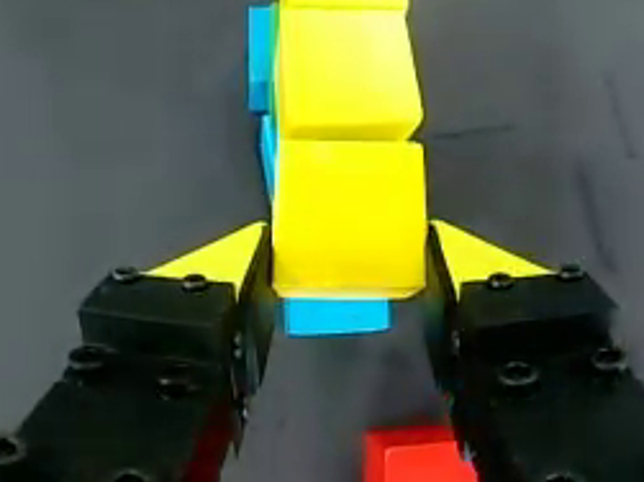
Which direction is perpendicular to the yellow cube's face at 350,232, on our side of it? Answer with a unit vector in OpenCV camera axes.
x=-0.06, y=-0.05, z=-1.00
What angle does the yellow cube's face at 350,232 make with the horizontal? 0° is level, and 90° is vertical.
11 degrees
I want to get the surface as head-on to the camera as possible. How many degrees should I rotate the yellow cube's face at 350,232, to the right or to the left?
Turn it to the right by 1 degree
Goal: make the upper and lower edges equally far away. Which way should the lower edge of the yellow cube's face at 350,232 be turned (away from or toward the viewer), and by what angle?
Turn it away from the viewer by 4 degrees
